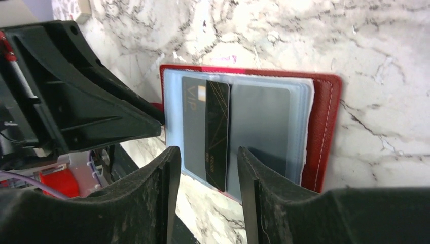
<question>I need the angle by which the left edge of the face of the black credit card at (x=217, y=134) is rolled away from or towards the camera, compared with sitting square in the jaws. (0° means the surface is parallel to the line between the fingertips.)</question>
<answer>43° away</answer>
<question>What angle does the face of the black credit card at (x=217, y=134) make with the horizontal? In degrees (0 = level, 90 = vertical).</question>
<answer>2°</answer>
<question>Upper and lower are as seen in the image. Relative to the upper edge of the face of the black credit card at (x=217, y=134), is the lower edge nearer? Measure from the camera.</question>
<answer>no</answer>
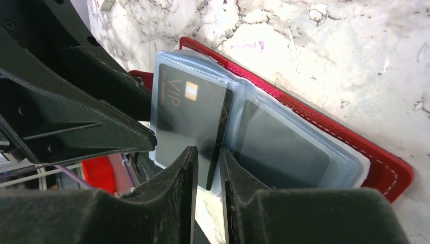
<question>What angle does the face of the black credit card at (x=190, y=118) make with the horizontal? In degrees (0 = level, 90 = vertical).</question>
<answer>26°</answer>
